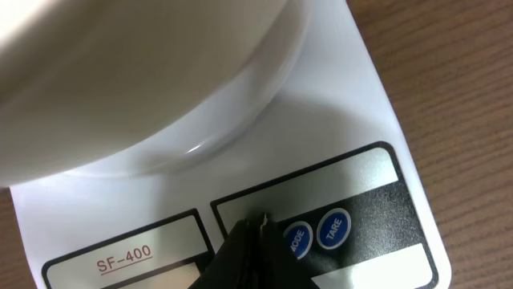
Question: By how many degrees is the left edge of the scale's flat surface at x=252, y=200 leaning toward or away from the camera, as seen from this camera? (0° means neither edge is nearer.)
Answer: 6 degrees away.

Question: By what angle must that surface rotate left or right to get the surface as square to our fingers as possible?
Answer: Turn it 6 degrees right.

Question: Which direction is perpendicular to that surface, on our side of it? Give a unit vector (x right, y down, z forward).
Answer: x=-0.09, y=0.00, z=-1.00

